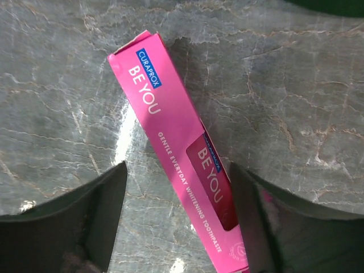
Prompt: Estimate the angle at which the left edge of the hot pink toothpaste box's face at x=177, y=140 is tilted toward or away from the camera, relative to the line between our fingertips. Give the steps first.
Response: Normal (right, down, forward): x=-0.07, y=0.21, z=-0.98
Line between the fingertips: x=1.00, y=-0.01, z=0.01
Result: 4 degrees away from the camera

